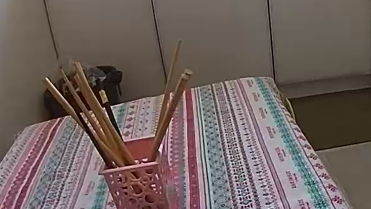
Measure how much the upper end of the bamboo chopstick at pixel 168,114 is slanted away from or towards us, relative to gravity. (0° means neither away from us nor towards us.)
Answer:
25 degrees towards us
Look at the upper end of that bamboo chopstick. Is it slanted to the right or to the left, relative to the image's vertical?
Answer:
to the right
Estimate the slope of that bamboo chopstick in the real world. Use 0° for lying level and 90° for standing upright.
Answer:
54 degrees
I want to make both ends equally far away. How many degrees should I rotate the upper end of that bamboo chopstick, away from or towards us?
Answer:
turn it 43 degrees away from us
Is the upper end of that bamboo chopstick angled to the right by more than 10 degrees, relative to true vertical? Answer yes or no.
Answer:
yes
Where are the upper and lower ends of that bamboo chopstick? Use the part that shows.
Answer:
189,69 and 149,159
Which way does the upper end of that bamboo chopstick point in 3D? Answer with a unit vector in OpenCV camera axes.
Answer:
x=0.33, y=-0.69, z=-0.64
